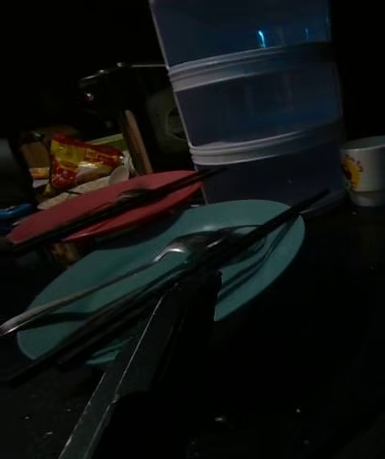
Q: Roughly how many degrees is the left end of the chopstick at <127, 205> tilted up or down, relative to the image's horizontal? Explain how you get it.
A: Ends: left <10, 252>; right <223, 166>
Result: 22° down.
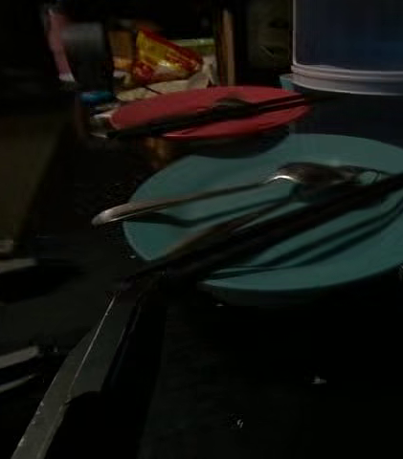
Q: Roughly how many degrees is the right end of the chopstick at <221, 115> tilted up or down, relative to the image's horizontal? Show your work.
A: Ends: right <332, 94>; left <107, 137>
Result: 11° up.
